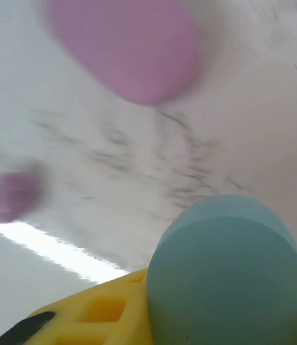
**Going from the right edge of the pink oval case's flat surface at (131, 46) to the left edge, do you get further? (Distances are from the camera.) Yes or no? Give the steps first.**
Normal (right, down, forward): x=-0.31, y=0.06, z=-0.95
Result: Yes

